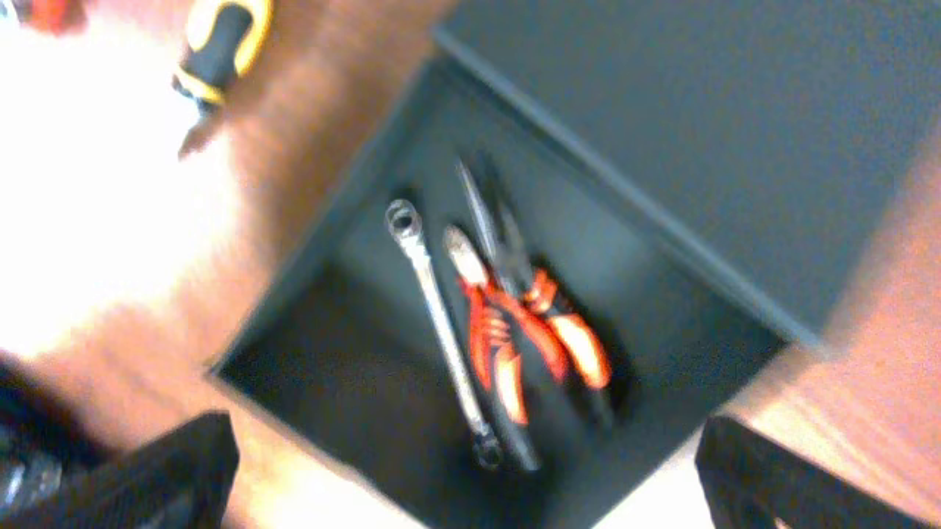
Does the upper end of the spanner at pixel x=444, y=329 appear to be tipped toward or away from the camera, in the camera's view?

Toward

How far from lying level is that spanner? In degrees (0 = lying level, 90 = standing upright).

0 deg

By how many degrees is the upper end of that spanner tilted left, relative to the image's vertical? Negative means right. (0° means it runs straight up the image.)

19

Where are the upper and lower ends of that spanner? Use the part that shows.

x=398, y=199 and x=493, y=468

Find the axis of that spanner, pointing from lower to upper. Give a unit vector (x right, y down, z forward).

(-0.31, -0.93, -0.19)

